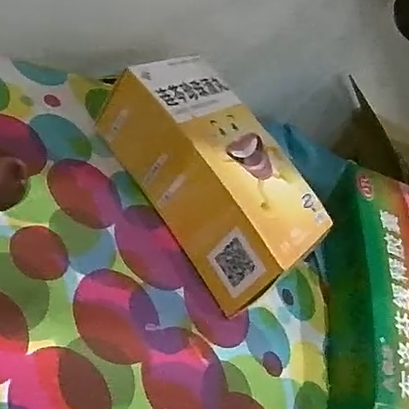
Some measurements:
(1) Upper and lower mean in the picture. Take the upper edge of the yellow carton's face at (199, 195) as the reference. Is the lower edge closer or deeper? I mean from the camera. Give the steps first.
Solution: Normal (right, down, forward): x=-0.52, y=0.20, z=-0.83
Result: deeper
